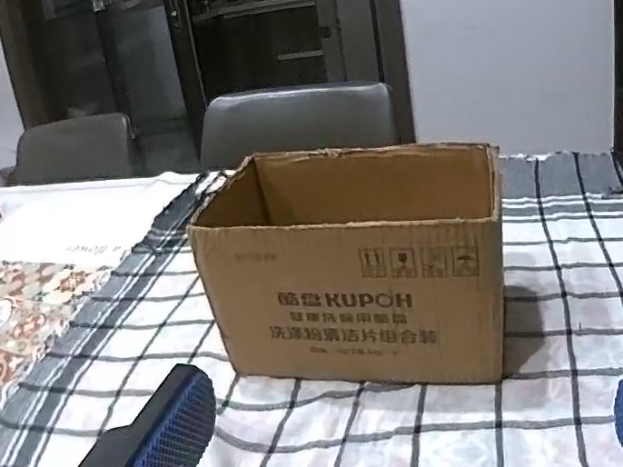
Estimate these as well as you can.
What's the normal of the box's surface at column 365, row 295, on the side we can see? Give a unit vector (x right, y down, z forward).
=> x=-0.28, y=0.51, z=-0.81
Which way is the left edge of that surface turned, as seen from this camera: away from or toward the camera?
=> Away from the camera.
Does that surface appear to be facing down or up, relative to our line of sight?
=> Down.
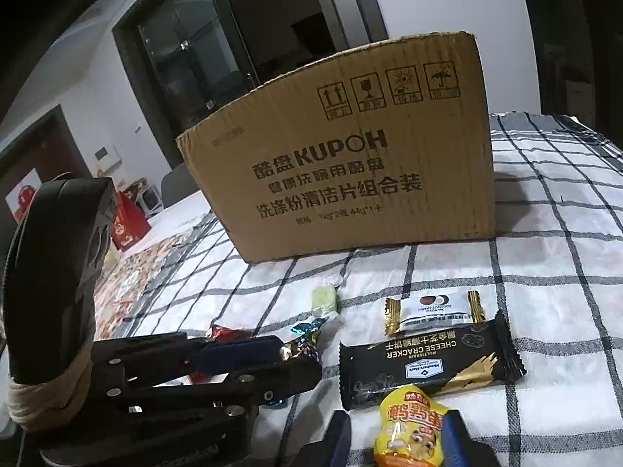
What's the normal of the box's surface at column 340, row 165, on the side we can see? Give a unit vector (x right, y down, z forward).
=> x=-0.35, y=0.59, z=-0.73
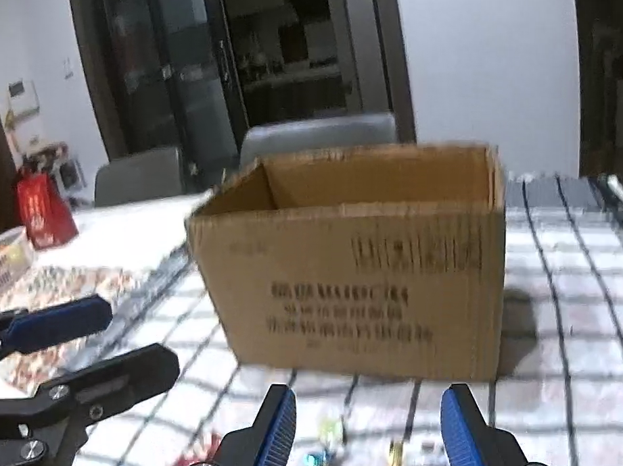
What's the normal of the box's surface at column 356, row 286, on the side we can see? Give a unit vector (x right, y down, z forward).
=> x=-0.35, y=0.48, z=-0.81
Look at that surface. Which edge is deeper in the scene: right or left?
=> The left edge.
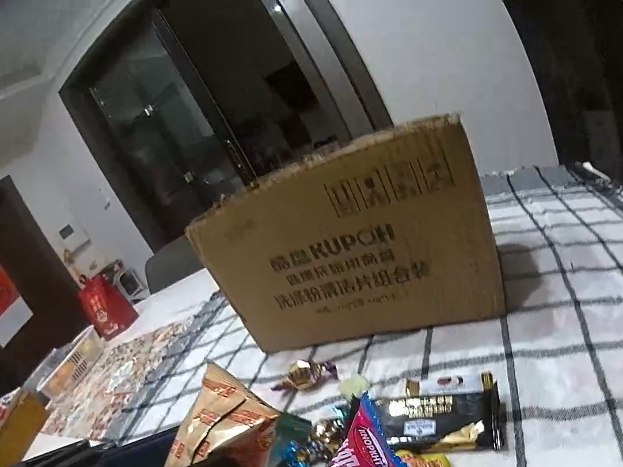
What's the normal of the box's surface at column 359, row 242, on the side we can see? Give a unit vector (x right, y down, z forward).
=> x=-0.33, y=0.41, z=-0.85
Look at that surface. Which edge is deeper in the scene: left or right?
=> The left edge.
